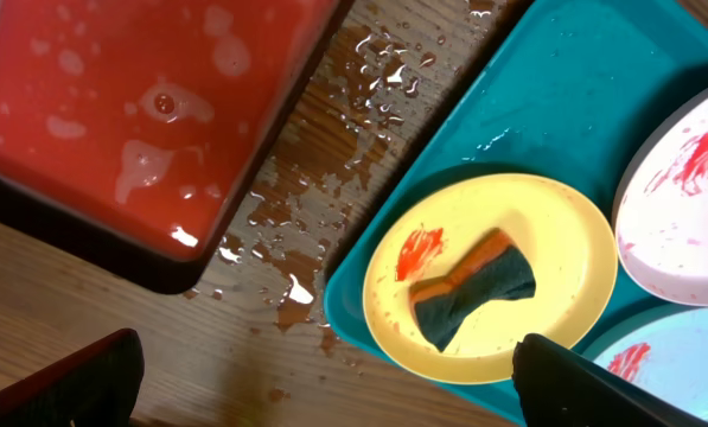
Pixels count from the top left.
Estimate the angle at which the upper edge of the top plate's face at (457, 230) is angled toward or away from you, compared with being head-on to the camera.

toward me by 27°

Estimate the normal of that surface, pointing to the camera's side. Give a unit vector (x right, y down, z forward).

x=0.06, y=0.40, z=-0.91

